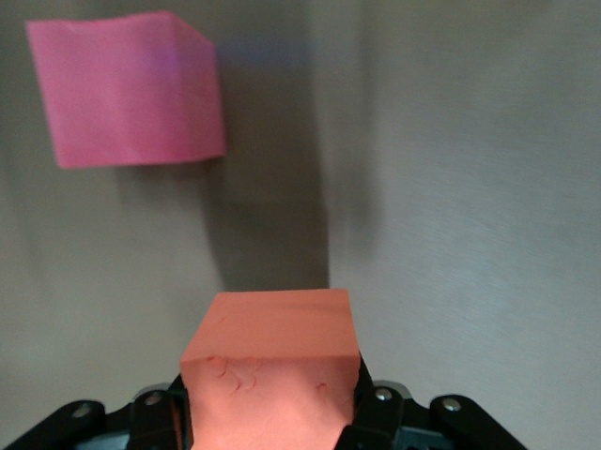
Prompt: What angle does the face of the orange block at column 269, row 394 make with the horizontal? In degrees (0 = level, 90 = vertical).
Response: 11°

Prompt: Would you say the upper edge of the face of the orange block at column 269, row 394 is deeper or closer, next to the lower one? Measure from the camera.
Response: closer

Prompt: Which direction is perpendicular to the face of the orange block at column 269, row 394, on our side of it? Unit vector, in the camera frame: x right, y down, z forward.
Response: x=0.00, y=0.18, z=-0.98

